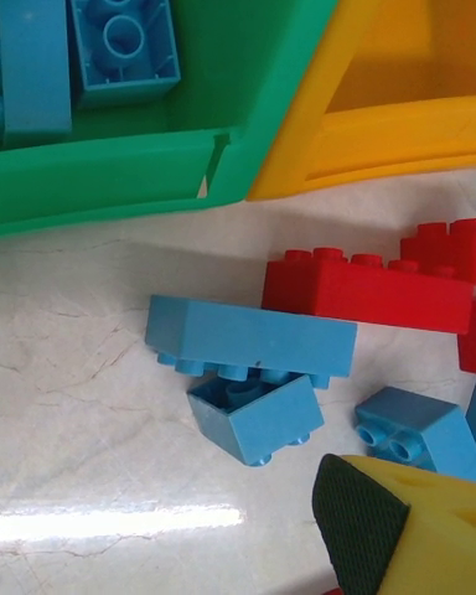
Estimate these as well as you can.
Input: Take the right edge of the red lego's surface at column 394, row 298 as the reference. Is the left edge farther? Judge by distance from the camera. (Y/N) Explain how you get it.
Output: Normal (right, down, forward): (0.50, 0.06, -0.87)
Result: N
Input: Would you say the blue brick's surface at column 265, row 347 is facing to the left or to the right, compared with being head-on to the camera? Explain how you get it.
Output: Normal (right, down, forward): (0.49, 0.06, -0.87)
Result: right
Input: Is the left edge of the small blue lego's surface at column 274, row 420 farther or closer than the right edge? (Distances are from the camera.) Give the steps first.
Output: Normal (right, down, forward): (0.50, 0.04, -0.87)
Result: closer
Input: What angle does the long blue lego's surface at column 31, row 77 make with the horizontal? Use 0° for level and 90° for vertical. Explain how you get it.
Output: Normal (right, down, forward): (0.47, 0.08, -0.88)
Up: (0.50, 0.05, -0.86)
Result: 3 degrees
